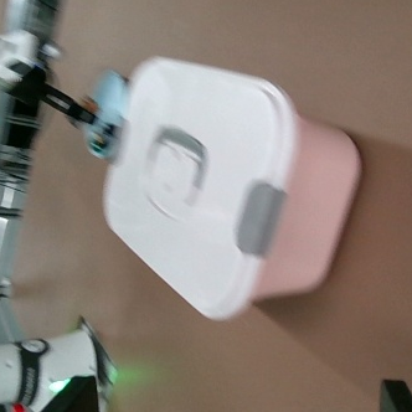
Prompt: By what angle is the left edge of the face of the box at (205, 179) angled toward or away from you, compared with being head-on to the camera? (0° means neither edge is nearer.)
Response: Away by 55°.

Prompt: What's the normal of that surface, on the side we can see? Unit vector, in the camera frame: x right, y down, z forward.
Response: x=-0.82, y=-0.09, z=-0.57

